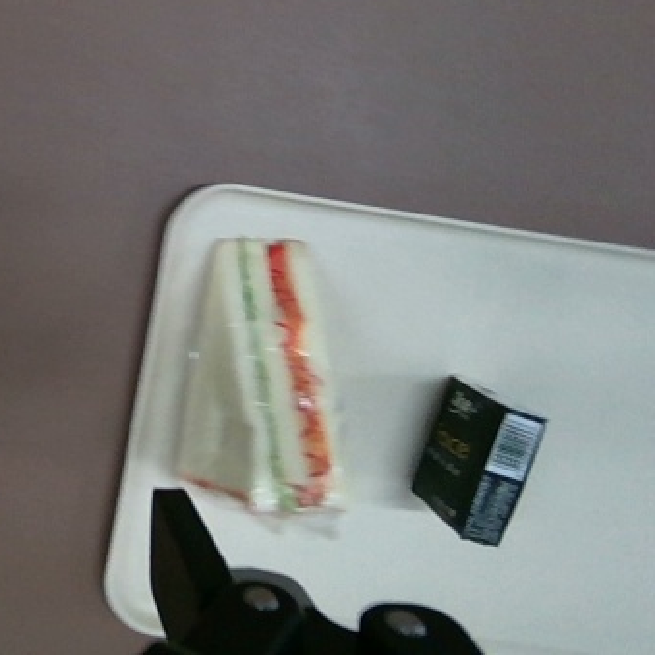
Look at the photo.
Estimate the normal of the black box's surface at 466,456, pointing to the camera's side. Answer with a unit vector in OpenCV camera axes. x=-0.86, y=-0.26, z=-0.45
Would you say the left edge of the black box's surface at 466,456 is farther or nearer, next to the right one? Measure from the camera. Farther.
